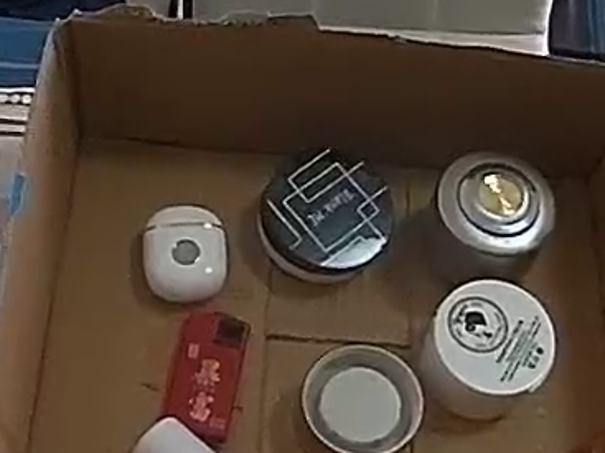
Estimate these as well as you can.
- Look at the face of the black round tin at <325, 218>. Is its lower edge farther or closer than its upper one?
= Closer
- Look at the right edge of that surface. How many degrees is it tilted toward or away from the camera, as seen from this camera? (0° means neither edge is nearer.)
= Away by 15 deg
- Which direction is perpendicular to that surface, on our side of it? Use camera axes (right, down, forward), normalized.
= x=0.22, y=-0.38, z=-0.90
